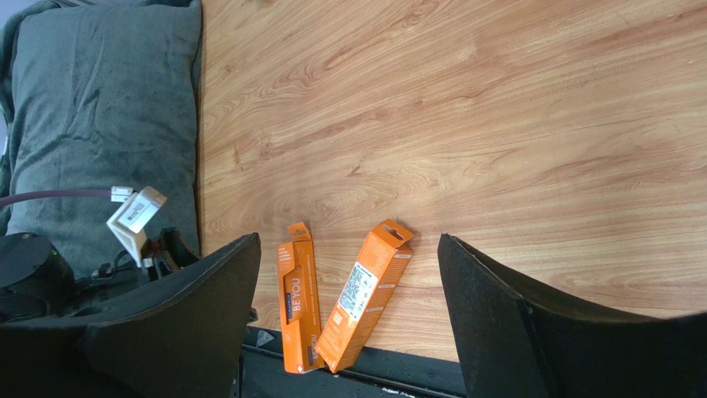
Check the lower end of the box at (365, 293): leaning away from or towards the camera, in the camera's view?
away

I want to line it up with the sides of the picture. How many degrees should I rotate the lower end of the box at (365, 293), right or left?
turn it 27° right

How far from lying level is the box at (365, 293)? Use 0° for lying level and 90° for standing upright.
1°

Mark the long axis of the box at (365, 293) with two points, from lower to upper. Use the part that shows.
(327, 368) and (399, 223)

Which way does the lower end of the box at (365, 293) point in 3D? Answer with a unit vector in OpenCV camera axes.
[-0.40, 0.89, 0.24]

